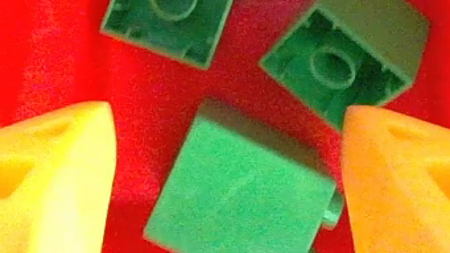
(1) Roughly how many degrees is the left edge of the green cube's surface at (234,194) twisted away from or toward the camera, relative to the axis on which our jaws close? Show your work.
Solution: Normal (right, down, forward): (-0.04, 0.22, -0.97)
Line between the fingertips: (1.00, 0.01, 0.00)
Result: Away by 2 degrees
